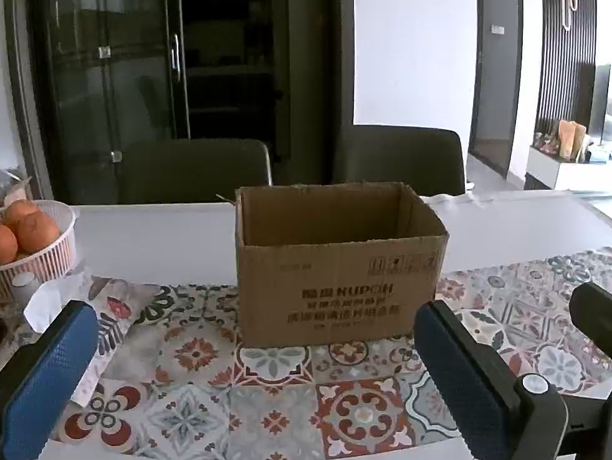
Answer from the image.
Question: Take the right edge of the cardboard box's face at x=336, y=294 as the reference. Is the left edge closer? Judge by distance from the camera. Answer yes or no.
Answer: Yes.

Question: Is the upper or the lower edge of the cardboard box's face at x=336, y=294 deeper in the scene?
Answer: The lower edge.

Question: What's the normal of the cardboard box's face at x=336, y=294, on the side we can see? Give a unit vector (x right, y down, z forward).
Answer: x=0.12, y=0.51, z=-0.85

